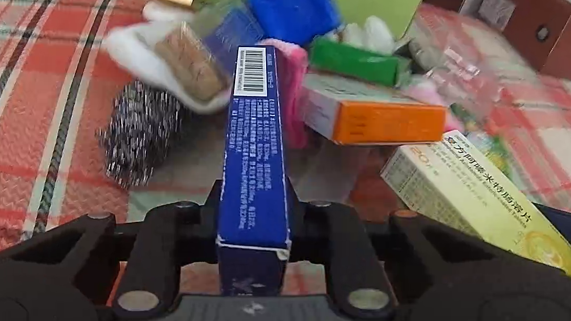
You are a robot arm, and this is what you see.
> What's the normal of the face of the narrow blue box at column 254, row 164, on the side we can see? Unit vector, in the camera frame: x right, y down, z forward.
(0.05, -0.73, -0.68)
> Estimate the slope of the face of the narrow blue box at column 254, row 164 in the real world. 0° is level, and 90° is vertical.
16 degrees.
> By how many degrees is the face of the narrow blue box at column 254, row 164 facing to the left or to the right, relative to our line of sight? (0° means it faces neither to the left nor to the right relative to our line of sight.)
0 degrees.
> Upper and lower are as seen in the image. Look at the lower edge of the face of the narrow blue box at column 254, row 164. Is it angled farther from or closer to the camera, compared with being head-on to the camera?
Closer to the camera.
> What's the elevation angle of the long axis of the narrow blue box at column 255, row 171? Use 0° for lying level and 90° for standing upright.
4 degrees.
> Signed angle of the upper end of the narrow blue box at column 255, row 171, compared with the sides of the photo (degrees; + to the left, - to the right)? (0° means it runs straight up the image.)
0
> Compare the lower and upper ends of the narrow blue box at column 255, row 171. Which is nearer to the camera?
The lower end.
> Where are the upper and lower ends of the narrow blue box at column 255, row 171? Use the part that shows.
column 255, row 45 and column 255, row 296
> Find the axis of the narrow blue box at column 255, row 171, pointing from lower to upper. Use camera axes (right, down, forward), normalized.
(-0.06, -0.70, 0.71)
